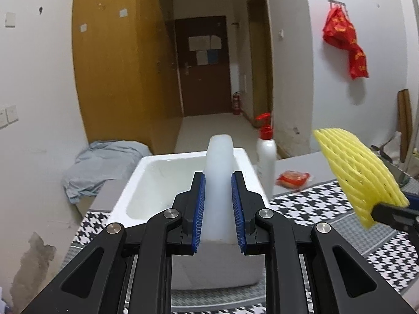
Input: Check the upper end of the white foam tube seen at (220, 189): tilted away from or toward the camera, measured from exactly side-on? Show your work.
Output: Ends: upper (220, 134); lower (219, 243)
Axis, lower to upper (right, down, forward): [0.05, -0.77, 0.64]
Result: away
